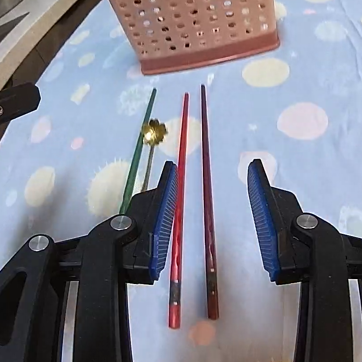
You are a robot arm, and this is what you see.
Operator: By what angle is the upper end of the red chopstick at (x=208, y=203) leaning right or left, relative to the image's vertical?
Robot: 3° left
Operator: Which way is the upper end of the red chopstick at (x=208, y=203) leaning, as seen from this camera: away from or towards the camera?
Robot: away
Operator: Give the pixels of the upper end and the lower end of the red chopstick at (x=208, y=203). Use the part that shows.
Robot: (x=203, y=85) and (x=213, y=319)
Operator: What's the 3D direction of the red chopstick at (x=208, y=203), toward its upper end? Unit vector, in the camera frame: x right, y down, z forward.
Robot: [0.02, -0.89, 0.46]
